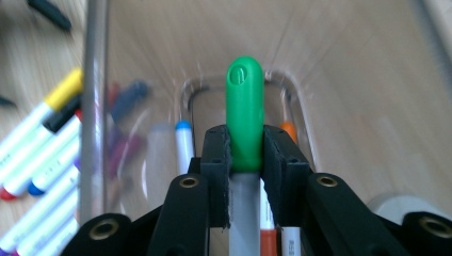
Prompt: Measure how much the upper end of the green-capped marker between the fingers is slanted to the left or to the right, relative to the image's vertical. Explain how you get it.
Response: Ends: upper <244, 56>; lower <247, 171>
Result: To the left by 2 deg

